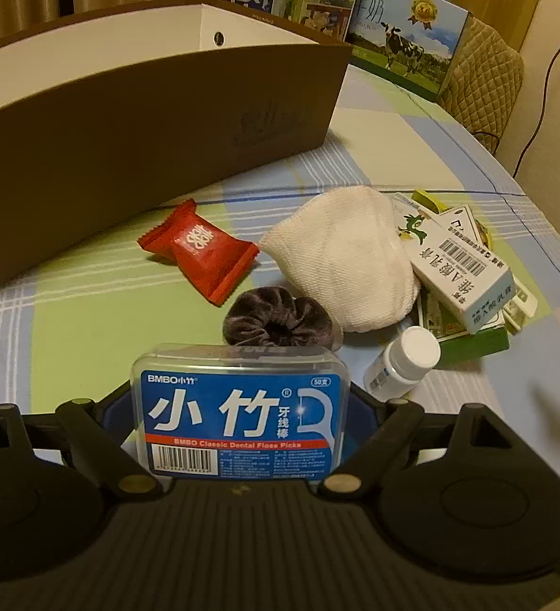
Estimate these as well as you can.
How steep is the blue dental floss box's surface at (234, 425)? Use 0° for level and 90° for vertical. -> 34°
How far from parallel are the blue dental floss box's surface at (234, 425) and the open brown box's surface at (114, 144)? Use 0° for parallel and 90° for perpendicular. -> 72°
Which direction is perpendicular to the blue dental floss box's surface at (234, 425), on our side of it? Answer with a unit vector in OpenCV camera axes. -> x=0.06, y=0.00, z=-1.00
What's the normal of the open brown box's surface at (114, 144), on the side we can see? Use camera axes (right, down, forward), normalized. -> x=0.64, y=0.72, z=-0.27
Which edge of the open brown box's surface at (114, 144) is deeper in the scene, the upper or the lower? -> the lower edge
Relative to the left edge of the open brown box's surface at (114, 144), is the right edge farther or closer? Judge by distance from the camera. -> farther
